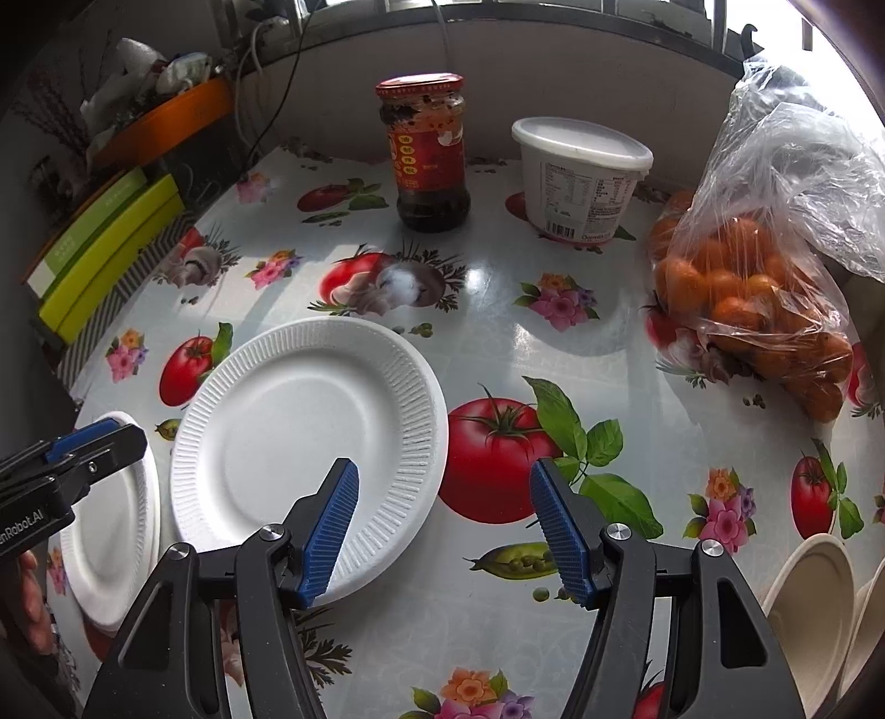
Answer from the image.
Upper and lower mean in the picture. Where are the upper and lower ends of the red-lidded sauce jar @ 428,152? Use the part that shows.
419,74 and 436,232

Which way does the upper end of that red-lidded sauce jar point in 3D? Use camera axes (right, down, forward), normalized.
(-0.07, -0.59, -0.81)

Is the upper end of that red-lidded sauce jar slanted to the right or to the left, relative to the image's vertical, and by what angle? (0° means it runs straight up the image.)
left by 6°

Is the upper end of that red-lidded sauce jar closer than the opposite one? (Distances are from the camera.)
yes

